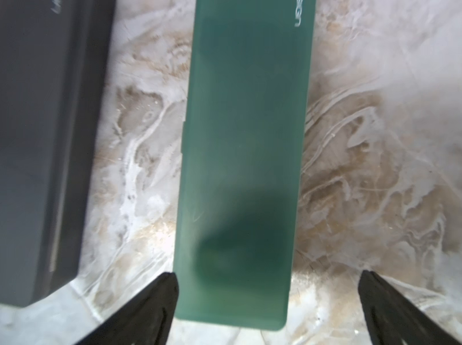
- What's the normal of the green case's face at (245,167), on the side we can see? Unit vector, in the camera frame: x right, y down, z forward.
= (-0.21, 0.02, -0.98)
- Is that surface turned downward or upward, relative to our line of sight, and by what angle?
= 0 degrees
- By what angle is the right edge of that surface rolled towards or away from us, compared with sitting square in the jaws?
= 1 degree towards us
